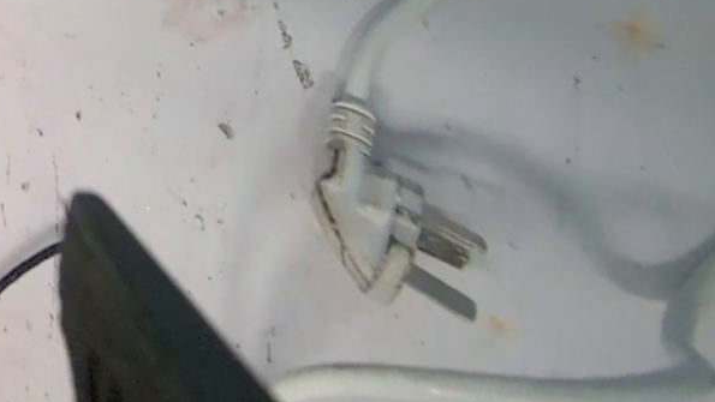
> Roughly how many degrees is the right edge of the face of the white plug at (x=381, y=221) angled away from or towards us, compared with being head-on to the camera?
away by 22°
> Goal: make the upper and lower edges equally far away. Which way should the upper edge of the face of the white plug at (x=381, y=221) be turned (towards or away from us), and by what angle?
turn it towards us by 5°
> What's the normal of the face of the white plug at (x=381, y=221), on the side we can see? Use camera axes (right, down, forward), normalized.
[0.37, -0.09, -0.93]
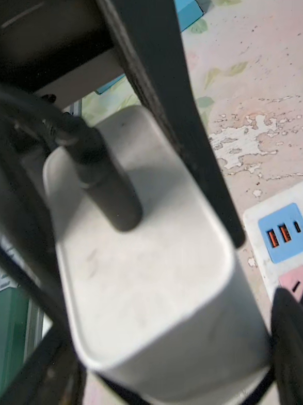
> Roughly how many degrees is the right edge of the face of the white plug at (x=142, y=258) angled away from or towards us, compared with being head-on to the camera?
towards by 24°
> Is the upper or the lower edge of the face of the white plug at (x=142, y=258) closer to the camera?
lower
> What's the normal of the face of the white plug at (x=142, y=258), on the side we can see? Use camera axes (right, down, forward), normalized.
[-0.36, -0.47, -0.80]
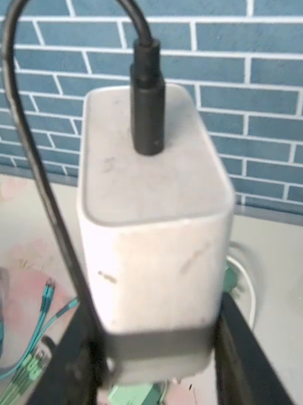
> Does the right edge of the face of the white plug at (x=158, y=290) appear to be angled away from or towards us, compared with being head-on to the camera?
away
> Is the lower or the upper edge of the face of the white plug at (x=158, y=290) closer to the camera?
upper
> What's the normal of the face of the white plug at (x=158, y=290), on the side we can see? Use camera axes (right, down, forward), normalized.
[0.11, 0.66, -0.74]
